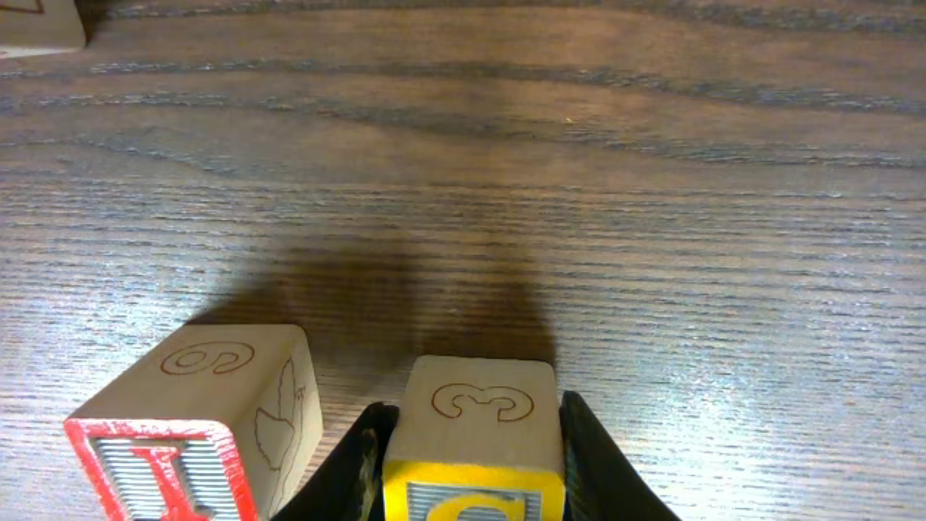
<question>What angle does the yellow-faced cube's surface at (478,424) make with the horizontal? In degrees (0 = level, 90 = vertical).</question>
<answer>87°</answer>
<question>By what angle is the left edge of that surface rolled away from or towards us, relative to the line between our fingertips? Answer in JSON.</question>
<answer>{"direction": "away", "degrees": 1}</answer>
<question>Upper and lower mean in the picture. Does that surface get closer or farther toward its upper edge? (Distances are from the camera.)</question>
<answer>farther</answer>
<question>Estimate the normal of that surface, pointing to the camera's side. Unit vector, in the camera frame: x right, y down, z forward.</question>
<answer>[-0.01, -0.90, -0.43]</answer>
